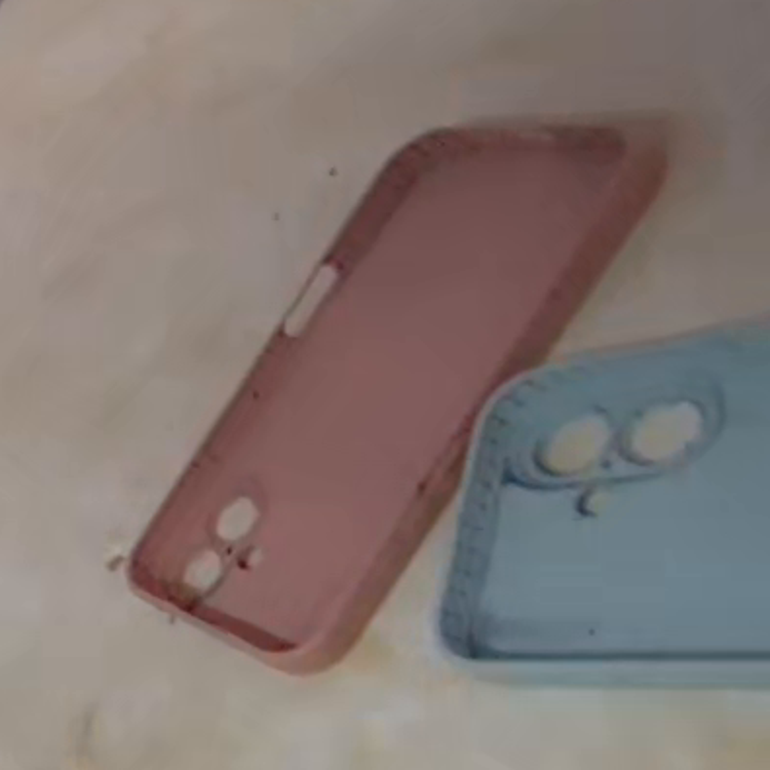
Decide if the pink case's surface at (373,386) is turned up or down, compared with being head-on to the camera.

up

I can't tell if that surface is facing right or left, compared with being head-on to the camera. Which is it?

left

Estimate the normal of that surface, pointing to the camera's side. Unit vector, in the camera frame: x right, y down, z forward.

x=-0.63, y=-0.46, z=-0.63

